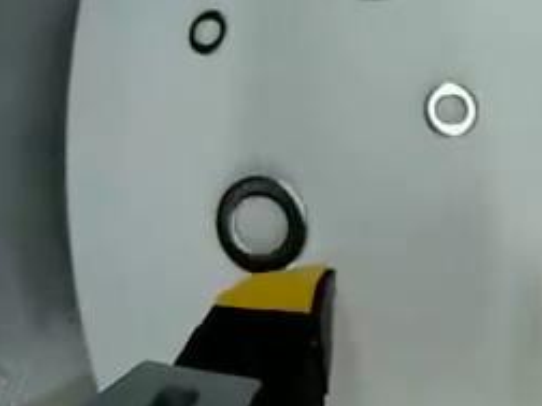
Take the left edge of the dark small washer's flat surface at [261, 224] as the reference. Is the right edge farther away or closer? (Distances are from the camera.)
Closer.
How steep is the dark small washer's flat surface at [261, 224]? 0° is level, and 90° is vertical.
1°.
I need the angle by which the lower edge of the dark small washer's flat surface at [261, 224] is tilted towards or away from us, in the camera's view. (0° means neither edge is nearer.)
2° away.
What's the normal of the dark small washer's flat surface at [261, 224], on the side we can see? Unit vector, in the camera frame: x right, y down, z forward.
x=-0.34, y=-0.01, z=-0.94
